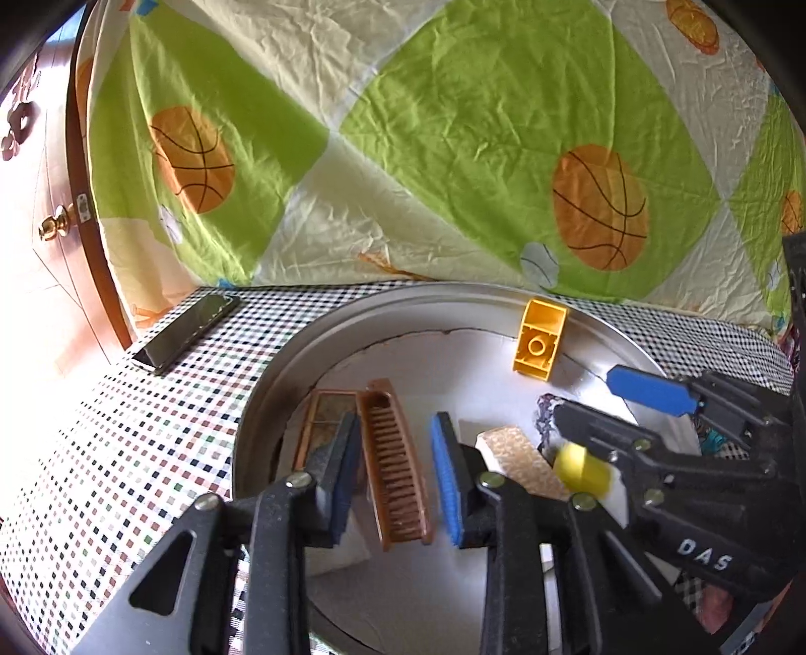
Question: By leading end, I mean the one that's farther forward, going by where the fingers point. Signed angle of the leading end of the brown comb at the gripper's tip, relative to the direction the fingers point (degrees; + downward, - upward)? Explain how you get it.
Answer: Ends: upper (374, 380); lower (410, 547)
Axis, lower to upper (right, down, forward): x=-0.20, y=-0.54, z=0.82
Fingers: x=-0.04, y=-0.21, z=0.98
Result: -21

